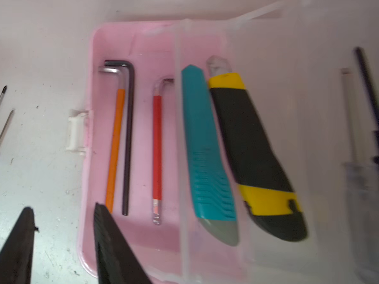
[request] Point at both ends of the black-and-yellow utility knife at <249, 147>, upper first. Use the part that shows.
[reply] <221, 73> and <285, 241>
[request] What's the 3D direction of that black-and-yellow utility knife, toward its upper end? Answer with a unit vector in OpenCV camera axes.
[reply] x=-0.23, y=-0.97, z=0.06
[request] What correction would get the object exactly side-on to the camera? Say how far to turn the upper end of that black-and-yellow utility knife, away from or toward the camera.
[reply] Turn it toward the camera by 1 degree
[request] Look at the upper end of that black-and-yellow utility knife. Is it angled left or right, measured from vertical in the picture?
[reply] Left
